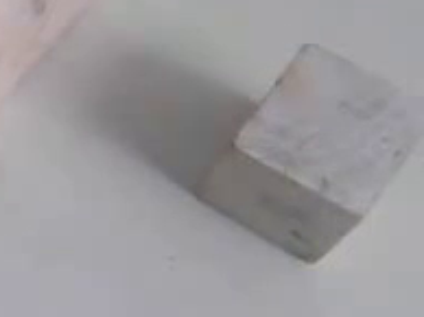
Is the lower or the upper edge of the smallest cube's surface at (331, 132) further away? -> the upper edge
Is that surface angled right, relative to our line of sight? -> yes
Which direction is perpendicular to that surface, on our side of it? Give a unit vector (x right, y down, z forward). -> (0.21, -0.41, -0.89)
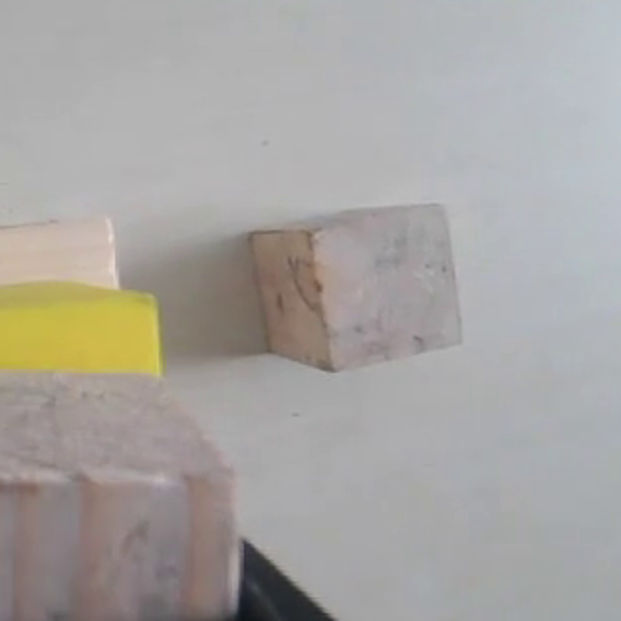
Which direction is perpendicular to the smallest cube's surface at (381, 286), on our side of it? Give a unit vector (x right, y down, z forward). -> (0.45, 0.06, -0.89)
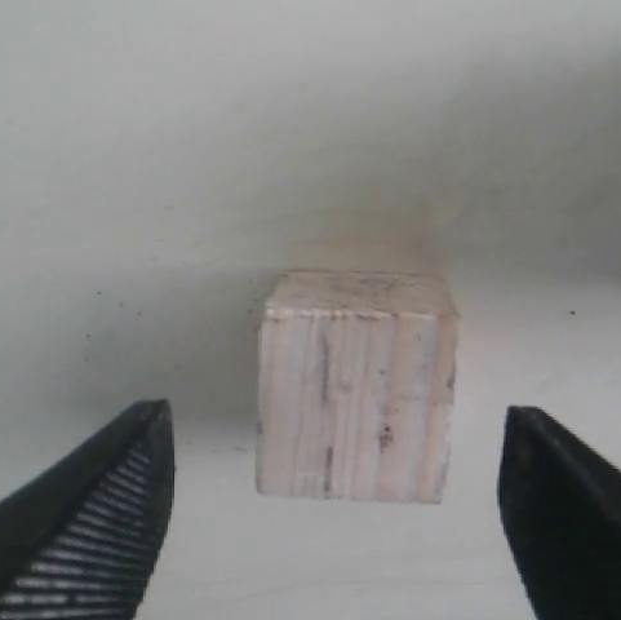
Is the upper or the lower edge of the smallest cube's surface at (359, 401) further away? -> the lower edge
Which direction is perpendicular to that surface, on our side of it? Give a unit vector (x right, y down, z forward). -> (-0.07, 0.24, -0.97)
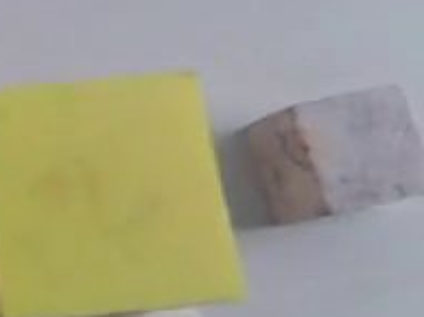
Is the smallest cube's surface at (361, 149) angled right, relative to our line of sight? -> yes
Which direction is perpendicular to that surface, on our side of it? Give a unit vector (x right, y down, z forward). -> (0.37, -0.18, -0.91)
